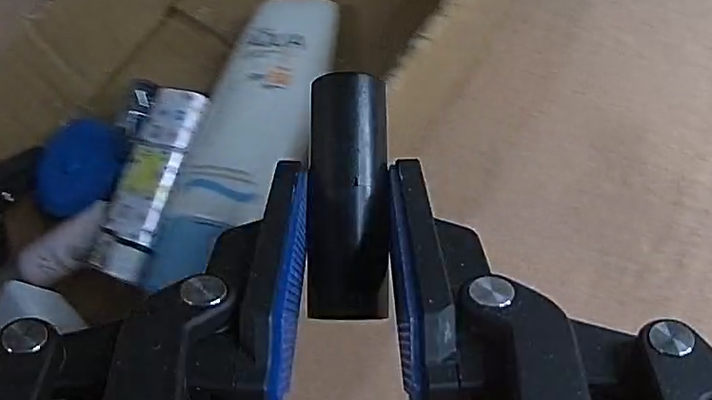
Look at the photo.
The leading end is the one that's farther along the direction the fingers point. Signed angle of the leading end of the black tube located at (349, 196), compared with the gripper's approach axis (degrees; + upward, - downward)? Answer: 55
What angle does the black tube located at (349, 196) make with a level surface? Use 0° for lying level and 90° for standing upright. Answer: 17 deg
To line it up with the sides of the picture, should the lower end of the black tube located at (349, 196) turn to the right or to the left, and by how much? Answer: 0 deg
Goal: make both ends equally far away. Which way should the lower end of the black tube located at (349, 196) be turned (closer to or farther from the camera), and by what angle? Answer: turn it 4 deg farther from the camera
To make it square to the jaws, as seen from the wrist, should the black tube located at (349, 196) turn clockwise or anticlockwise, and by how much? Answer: turn it 1 deg clockwise
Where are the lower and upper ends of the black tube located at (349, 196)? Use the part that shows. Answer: (350, 320) and (348, 71)
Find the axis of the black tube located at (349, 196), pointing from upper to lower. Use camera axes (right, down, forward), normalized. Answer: (0.01, 1.00, -0.06)
